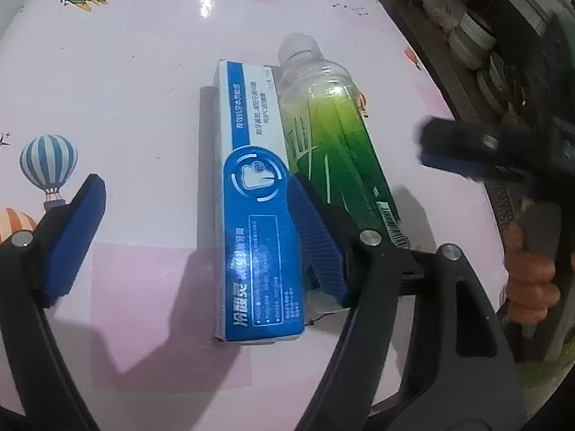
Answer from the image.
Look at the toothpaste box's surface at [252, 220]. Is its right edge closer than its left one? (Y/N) N
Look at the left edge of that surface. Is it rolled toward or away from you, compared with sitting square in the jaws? toward
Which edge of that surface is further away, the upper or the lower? upper
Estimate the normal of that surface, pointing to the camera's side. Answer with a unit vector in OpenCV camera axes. [0.41, -0.33, -0.85]
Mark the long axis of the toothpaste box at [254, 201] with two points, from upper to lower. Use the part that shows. [243, 58] and [256, 342]
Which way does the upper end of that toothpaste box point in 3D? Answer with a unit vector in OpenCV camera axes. [-0.10, -0.94, 0.32]
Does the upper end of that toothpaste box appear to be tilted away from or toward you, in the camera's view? away
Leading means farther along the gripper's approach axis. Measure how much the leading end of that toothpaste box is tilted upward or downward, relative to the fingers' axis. up by 34 degrees
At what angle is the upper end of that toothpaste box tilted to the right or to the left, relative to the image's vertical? left by 3 degrees
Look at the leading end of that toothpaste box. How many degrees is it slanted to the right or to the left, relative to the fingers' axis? right by 3 degrees
